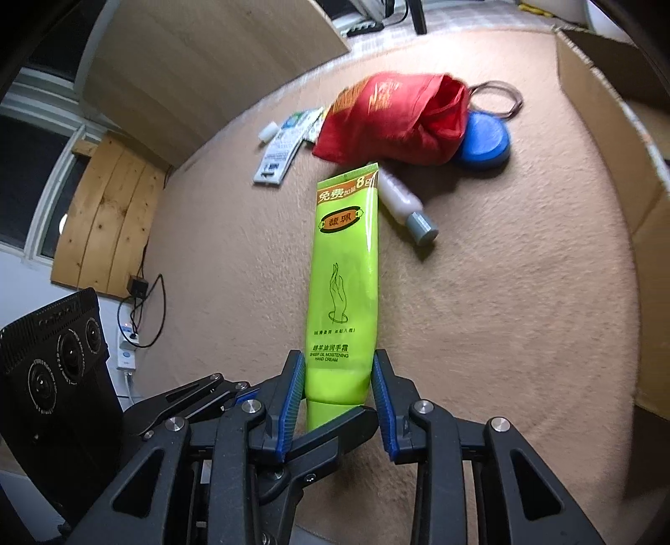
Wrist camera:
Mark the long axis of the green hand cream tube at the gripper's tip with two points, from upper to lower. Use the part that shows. [348, 161] and [334, 432]
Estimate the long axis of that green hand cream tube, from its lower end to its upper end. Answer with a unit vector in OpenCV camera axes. x=0.05, y=-0.94, z=0.33
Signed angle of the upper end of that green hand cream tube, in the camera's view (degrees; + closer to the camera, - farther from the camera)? -19
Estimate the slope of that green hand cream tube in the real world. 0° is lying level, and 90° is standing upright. 3 deg
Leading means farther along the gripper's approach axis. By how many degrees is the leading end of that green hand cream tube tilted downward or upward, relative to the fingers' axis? 60 deg up
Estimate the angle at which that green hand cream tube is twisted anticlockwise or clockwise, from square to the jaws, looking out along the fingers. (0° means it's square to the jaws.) 3 deg clockwise
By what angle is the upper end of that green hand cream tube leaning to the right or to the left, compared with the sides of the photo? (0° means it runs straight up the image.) 3 deg right
